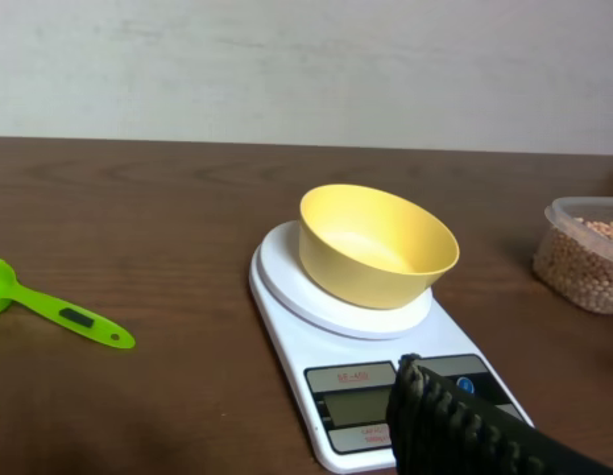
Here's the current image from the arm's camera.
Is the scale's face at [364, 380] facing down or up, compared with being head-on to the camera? up
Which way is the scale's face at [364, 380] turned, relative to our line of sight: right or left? right
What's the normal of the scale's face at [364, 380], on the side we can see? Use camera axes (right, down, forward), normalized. (0.32, -0.72, -0.61)
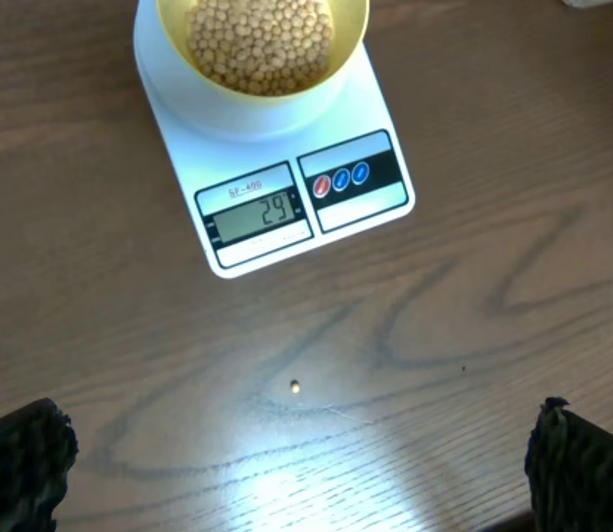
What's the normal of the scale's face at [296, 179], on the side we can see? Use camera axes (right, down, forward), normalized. (0.16, 0.07, -0.98)
